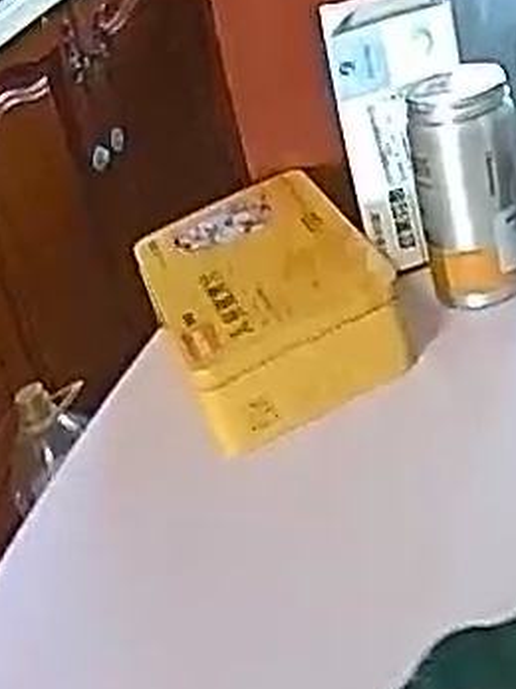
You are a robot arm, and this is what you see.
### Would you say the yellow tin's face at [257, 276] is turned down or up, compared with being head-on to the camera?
Up

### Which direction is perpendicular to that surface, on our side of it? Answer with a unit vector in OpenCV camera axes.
(-0.31, -0.83, -0.47)

